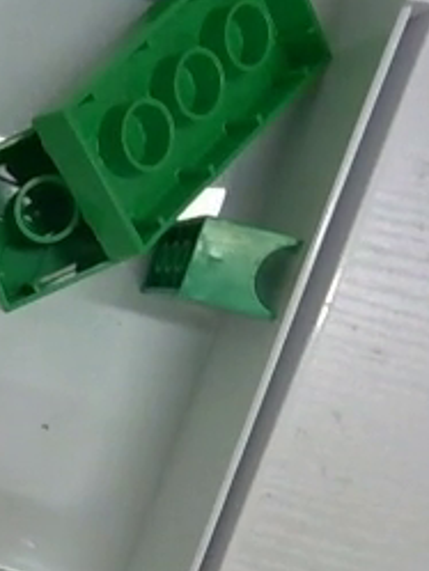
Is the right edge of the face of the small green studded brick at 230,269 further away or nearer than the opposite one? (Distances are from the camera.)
further away
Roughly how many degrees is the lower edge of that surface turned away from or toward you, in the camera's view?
0°
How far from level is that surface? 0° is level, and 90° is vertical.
2°
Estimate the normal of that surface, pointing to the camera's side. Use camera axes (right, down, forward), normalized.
[0.27, 0.02, -0.96]
